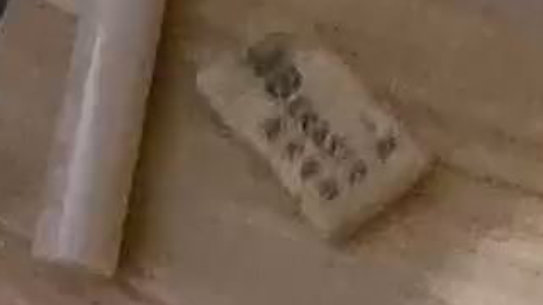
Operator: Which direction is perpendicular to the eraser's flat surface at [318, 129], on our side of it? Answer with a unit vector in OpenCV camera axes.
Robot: (-0.09, -0.34, -0.94)
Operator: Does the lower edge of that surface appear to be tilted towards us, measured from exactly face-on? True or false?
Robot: True
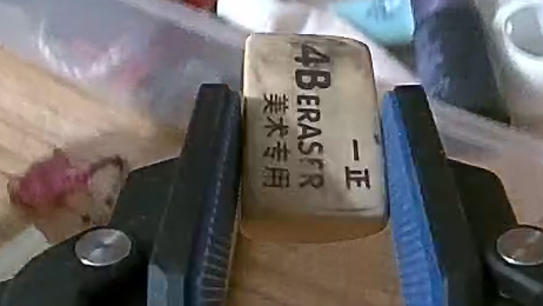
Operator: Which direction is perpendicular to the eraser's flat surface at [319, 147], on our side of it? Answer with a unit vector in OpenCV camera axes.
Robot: (-0.01, -0.35, -0.94)
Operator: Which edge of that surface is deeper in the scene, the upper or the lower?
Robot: The upper edge
